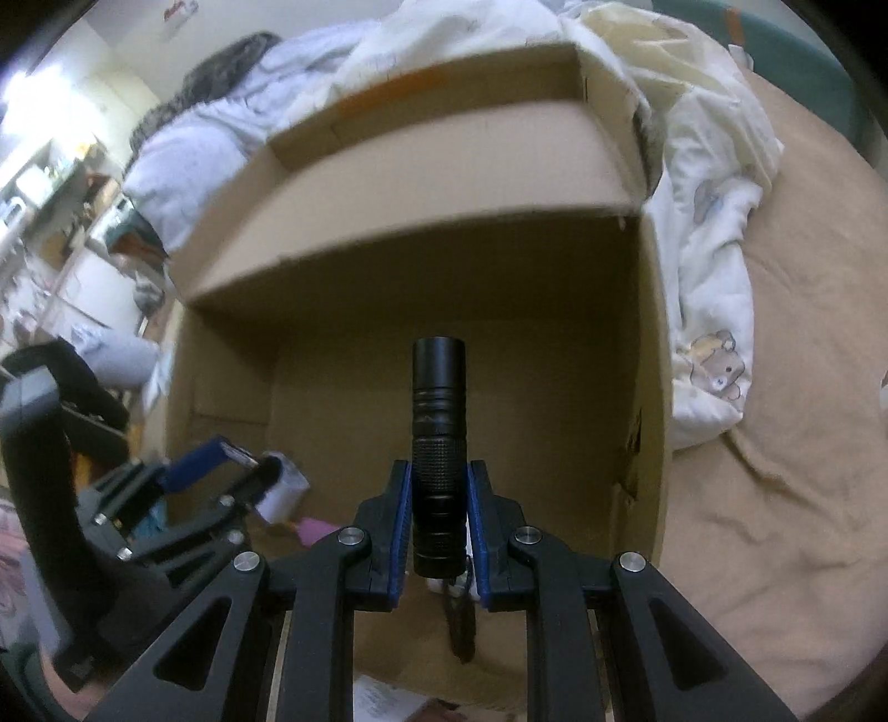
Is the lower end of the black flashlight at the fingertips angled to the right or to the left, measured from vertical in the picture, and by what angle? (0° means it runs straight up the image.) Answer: 1° right
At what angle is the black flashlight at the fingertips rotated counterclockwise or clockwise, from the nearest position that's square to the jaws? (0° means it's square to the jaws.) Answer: 1° CCW
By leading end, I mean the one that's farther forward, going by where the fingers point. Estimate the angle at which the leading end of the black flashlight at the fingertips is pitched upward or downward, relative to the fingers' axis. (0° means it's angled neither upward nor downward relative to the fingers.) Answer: 66° up
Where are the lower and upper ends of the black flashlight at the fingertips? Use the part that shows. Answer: column 441, row 586 and column 438, row 336
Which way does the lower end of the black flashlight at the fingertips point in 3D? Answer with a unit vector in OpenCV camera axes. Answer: (0.01, 0.97, -0.22)
